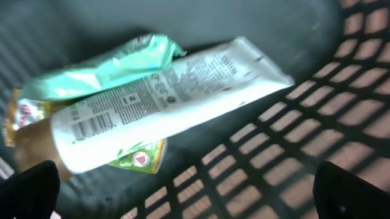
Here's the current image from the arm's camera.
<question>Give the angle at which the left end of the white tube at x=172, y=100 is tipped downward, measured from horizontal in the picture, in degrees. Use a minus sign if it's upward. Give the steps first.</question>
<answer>Ends: left x=56, y=147; right x=281, y=54
Result: 23</answer>
